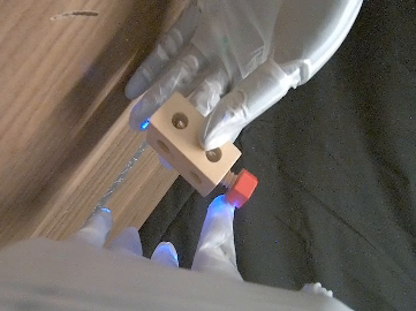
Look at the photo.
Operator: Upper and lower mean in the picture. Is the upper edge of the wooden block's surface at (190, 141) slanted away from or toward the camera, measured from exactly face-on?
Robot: Away.
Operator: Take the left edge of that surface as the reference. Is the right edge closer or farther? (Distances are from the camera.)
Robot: Farther.
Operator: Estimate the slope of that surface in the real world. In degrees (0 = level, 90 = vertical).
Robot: 82 degrees.
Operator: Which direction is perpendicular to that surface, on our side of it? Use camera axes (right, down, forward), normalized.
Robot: [0.25, -0.39, -0.89]
